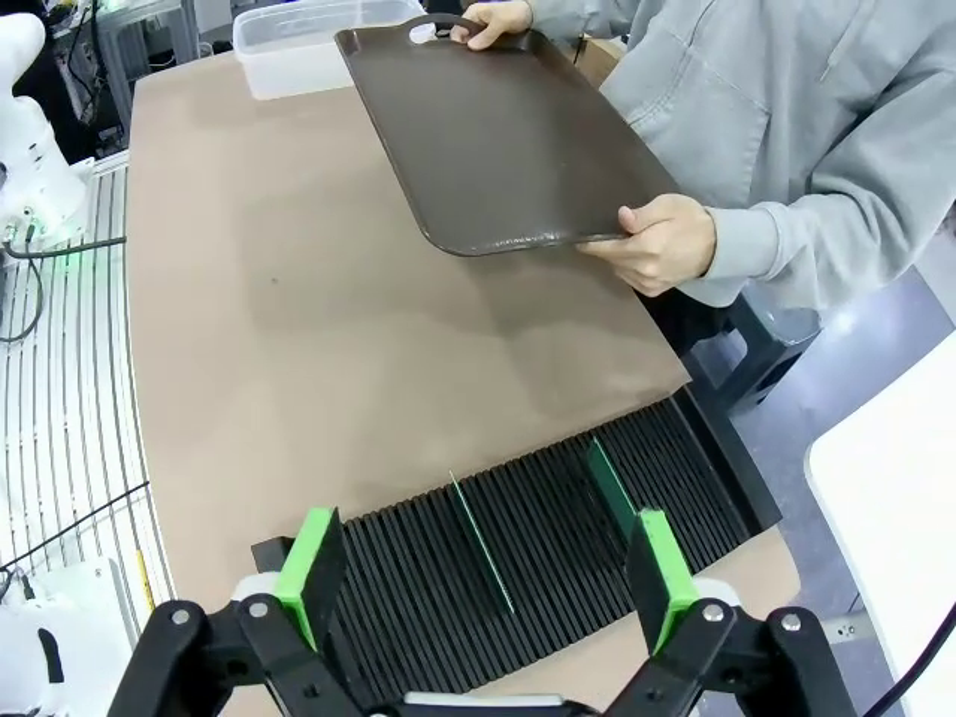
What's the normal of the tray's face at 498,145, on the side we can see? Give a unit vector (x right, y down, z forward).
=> [0.18, -0.50, -0.85]
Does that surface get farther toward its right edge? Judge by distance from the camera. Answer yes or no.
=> yes
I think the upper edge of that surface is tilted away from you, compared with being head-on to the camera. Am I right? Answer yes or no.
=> yes
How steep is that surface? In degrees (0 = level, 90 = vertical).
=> 3 degrees
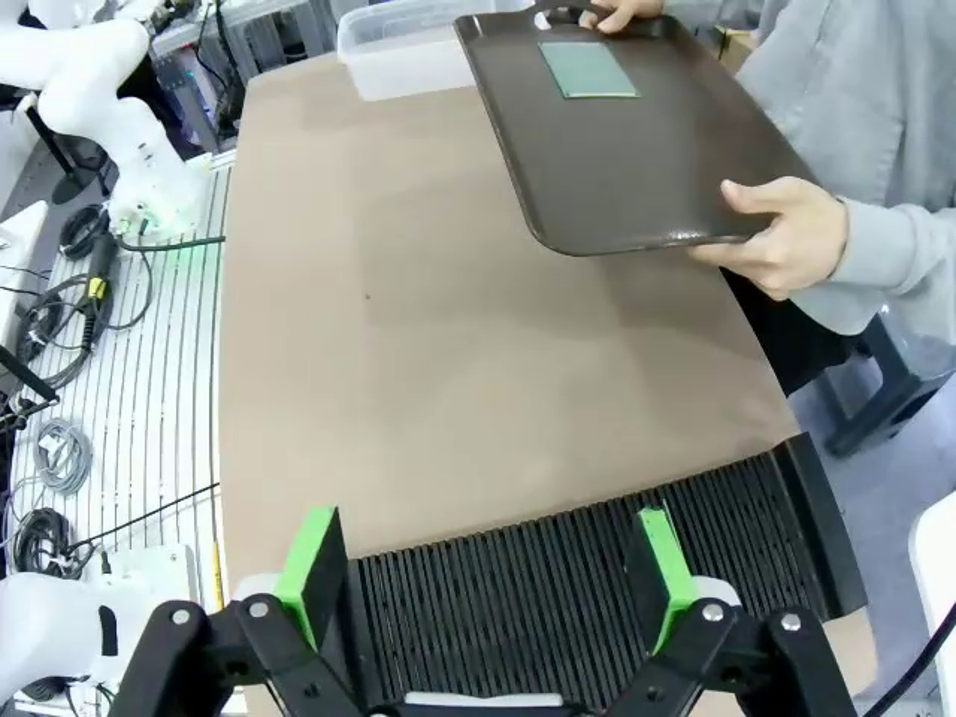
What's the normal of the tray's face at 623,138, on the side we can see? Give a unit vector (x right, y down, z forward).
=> [-0.05, -0.49, -0.87]
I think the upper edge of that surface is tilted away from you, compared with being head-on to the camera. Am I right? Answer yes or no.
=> yes
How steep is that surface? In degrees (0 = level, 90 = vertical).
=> 1 degree
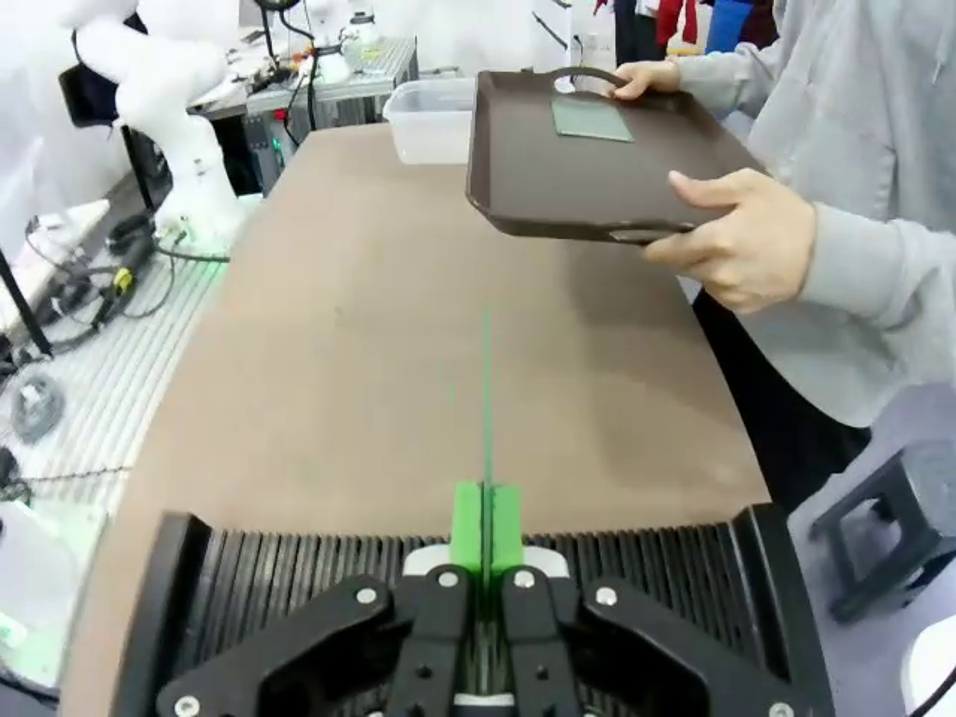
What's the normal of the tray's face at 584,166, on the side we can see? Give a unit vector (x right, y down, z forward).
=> [0.02, -0.68, -0.73]
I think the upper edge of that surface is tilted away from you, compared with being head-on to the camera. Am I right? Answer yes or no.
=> yes
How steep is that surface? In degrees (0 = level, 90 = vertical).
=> 4 degrees
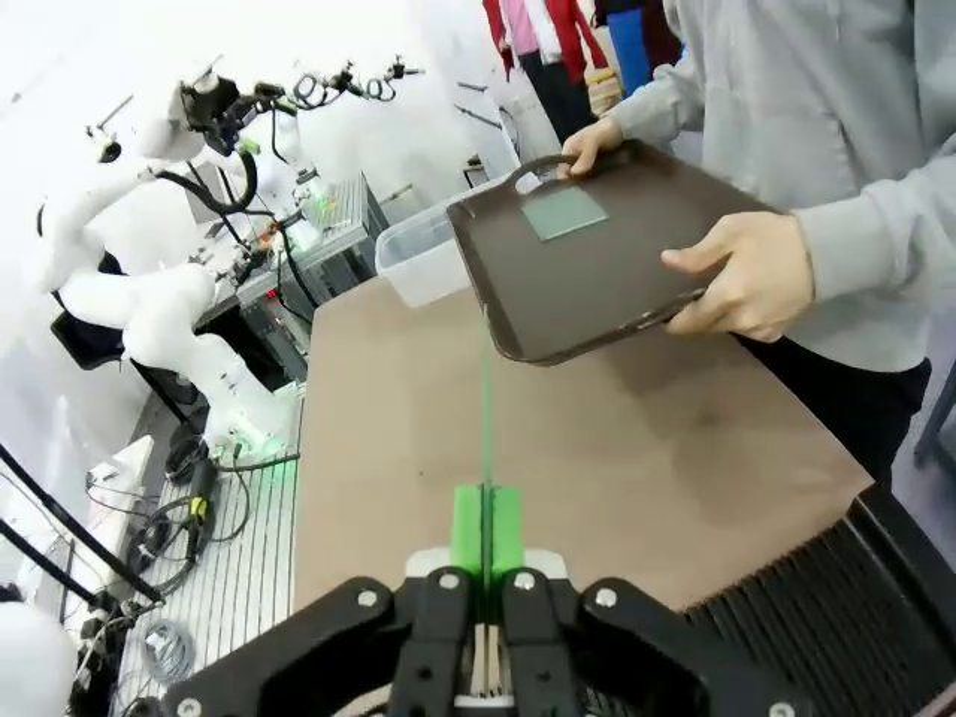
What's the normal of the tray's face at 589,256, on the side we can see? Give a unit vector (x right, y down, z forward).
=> [-0.34, -0.75, -0.57]
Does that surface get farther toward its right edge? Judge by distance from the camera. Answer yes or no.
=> no
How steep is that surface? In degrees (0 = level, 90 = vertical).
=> 3 degrees
